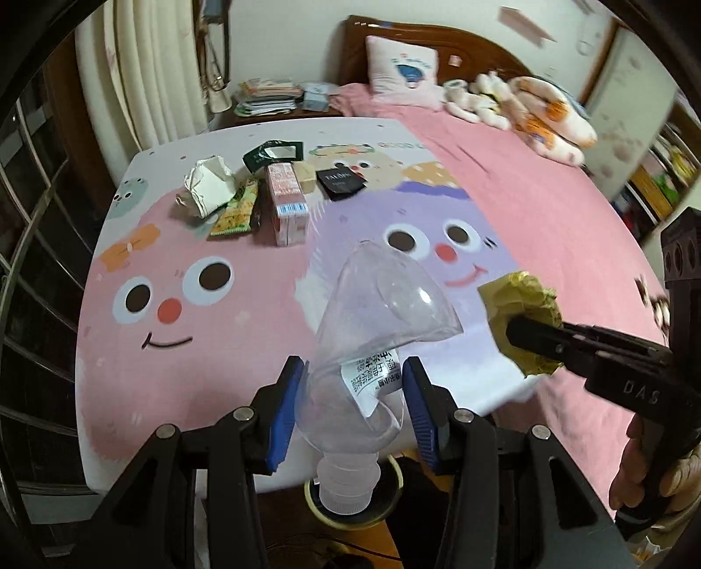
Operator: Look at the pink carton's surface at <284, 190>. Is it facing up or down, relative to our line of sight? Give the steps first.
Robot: Normal (right, down, forward): x=0.18, y=-0.53, z=-0.83
Result: up
